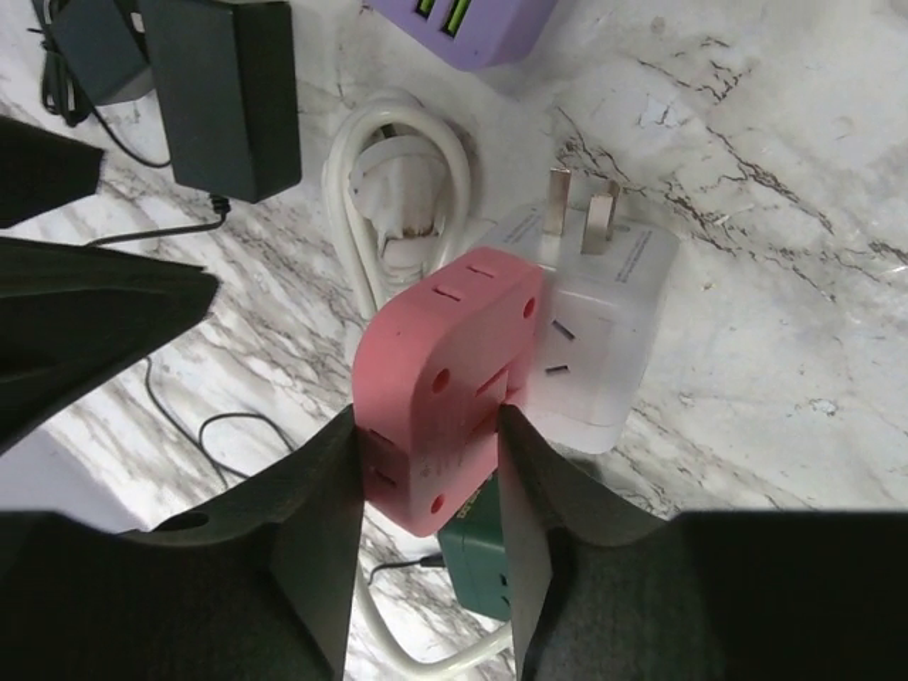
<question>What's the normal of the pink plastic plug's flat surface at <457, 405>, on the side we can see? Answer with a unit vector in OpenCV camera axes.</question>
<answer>[0.79, 0.37, -0.49]</answer>
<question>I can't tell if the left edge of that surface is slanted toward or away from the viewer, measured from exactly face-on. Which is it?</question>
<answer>Toward the viewer.</answer>
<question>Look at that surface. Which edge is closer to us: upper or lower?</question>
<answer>The upper edge.</answer>
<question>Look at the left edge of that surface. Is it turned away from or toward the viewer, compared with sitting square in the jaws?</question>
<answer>Toward the viewer.</answer>
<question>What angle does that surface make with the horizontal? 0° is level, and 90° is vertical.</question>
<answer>80 deg.</answer>
